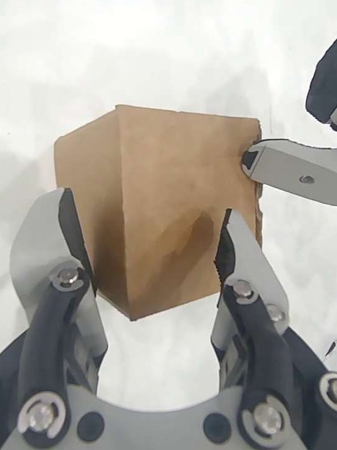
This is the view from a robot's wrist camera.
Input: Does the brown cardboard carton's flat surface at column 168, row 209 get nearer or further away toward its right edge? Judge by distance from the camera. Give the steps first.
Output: Normal (right, down, forward): (0.57, 0.11, -0.81)
Result: further away
